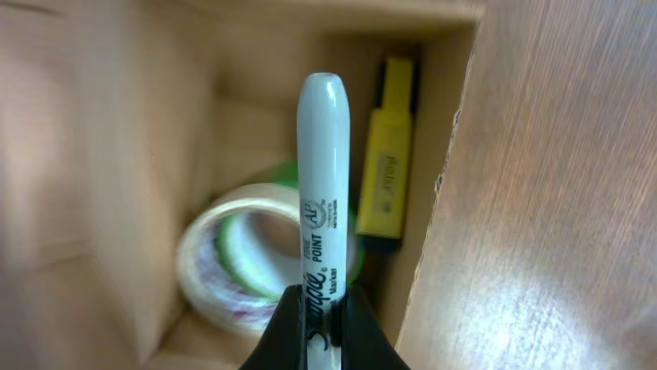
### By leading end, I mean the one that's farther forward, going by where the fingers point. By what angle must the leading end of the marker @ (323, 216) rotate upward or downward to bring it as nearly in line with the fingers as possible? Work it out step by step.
Ends: upper (324, 73); lower (321, 369)
Axis, lower to upper (right, down, forward): x=0.01, y=-0.98, z=-0.19
Fingers: x=0.01, y=-0.44, z=0.90
Result: turn it 75 degrees down

